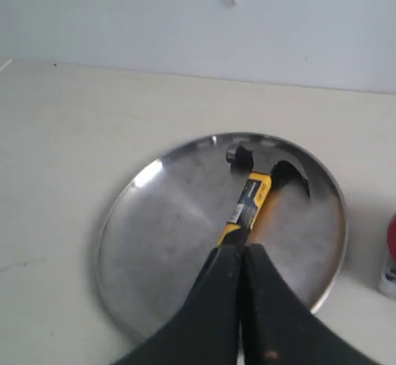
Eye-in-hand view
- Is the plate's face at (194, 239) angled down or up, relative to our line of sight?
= up
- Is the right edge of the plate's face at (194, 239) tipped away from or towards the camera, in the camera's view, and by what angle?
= 20 degrees towards
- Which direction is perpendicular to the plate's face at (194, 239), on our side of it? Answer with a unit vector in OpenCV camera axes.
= [-0.29, -0.58, -0.76]
